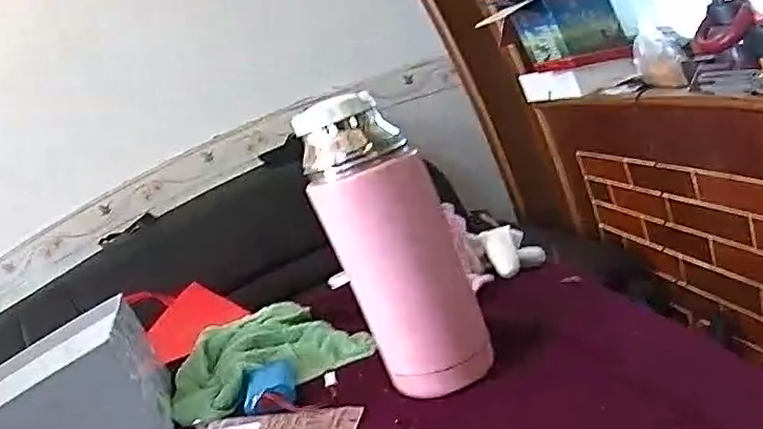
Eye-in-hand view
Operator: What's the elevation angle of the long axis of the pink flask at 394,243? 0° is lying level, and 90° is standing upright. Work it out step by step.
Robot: Ends: upper 323,100; lower 454,392
Axis, lower to upper (right, down, forward): [-0.38, -0.91, -0.14]
Up: [-0.35, -0.92, -0.18]
Result: 87 deg
